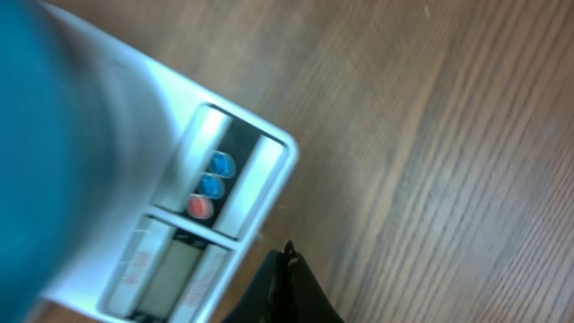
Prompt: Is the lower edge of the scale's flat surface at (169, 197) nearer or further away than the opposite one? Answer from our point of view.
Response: Further away.

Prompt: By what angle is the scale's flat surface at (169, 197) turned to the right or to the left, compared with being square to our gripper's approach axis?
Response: 8° to the right.

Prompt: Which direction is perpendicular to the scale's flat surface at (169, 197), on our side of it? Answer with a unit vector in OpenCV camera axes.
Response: x=0.14, y=0.14, z=-0.98

